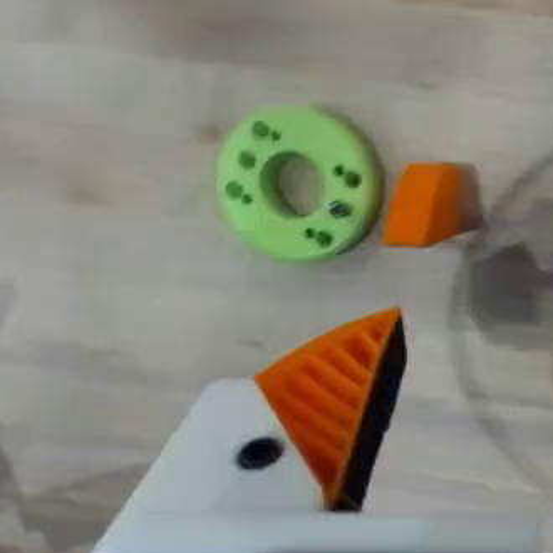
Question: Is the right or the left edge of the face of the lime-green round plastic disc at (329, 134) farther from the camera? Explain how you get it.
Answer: Normal (right, down, forward): [-0.42, 0.14, -0.90]
Result: Left.

